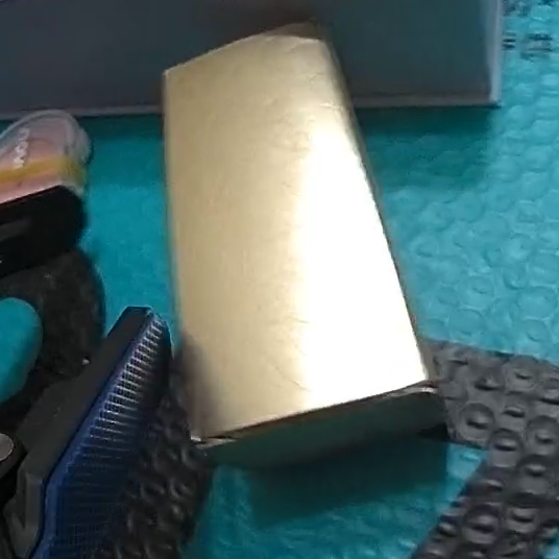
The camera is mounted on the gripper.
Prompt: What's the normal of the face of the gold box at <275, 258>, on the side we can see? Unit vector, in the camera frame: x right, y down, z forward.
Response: (-0.29, -0.36, -0.89)

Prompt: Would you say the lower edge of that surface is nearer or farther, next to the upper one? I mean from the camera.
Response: Nearer.

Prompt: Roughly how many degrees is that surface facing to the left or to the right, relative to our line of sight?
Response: 19° to the left.

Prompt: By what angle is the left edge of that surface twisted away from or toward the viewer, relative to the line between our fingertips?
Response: 10° away from the viewer.

